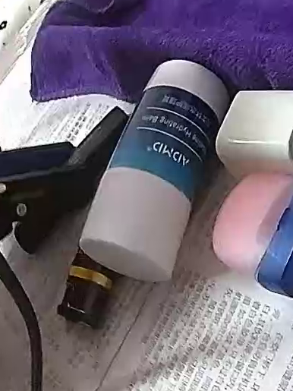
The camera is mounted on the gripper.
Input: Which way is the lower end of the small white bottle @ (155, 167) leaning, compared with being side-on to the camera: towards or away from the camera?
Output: towards
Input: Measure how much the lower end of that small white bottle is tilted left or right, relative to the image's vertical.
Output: 20 degrees left
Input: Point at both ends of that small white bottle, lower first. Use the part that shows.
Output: (122, 274) and (199, 65)
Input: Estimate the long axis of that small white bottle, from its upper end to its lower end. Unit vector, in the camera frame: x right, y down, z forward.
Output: (-0.32, 0.89, -0.33)
